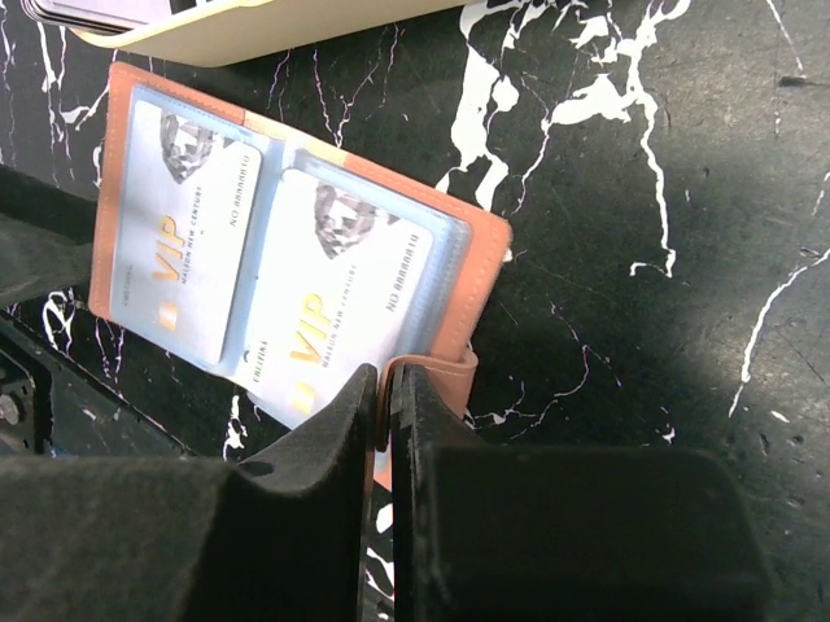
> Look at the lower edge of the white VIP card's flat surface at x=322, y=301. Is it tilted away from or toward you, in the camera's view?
away
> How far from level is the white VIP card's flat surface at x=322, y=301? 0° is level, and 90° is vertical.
1°
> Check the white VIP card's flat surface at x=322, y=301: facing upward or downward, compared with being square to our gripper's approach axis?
up
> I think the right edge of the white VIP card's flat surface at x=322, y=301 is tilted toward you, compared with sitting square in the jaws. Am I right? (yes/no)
yes
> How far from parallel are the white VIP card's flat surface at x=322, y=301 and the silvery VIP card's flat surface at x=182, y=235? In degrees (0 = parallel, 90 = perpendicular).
5°
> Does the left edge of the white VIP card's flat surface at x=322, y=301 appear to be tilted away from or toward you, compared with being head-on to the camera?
away
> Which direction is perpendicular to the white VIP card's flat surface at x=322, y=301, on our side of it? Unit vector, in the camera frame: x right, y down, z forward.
x=-0.46, y=0.21, z=-0.86
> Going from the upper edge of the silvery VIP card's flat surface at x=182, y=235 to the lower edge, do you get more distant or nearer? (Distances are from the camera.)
more distant
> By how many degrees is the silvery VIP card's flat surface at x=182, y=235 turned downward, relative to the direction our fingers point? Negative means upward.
-34
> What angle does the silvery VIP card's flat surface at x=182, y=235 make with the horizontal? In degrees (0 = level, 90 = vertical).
6°
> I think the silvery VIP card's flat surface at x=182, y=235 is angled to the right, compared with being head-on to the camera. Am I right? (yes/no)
no
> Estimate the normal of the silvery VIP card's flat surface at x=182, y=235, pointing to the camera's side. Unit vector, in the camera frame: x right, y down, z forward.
x=-0.38, y=0.24, z=-0.89
